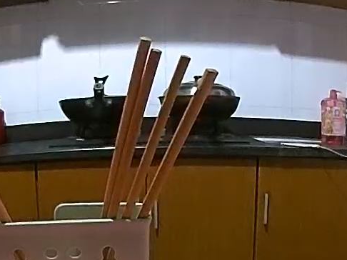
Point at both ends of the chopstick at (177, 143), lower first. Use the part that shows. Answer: (142, 218) and (213, 69)
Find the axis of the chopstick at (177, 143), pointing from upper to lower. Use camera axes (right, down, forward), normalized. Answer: [-0.40, 0.87, 0.27]
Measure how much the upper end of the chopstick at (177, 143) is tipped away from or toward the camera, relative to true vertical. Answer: toward by 16°
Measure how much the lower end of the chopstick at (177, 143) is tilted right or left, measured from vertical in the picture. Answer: left by 26°
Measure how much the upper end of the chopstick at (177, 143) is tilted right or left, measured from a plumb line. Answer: right by 24°
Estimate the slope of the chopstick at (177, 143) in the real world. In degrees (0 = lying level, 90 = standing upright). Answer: 62°
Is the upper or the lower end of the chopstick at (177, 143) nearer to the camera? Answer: upper
